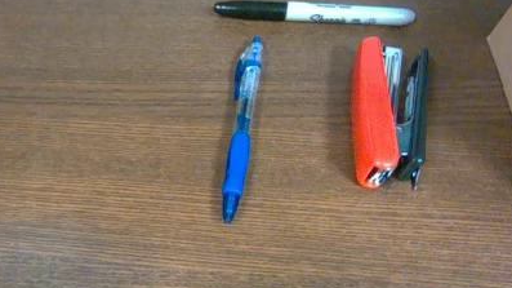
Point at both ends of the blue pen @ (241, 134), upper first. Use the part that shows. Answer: (253, 36) and (229, 223)
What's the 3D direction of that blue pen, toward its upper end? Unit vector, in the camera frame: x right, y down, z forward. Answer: [0.06, -0.75, 0.66]
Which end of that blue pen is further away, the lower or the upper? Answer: upper
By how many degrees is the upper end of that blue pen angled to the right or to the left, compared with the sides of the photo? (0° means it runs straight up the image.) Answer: right by 7 deg
